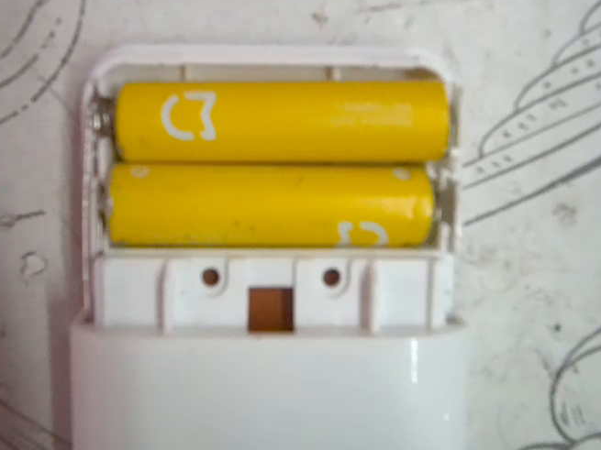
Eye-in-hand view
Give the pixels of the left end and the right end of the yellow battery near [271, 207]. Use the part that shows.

[108, 204] and [434, 209]

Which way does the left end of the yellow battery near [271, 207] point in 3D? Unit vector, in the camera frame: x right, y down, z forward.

(-1.00, -0.01, -0.09)

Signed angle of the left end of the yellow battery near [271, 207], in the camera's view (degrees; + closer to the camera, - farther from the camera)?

2

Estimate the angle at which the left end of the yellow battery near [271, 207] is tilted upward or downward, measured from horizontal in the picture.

upward by 1°

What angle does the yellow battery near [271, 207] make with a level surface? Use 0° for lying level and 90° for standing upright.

1°

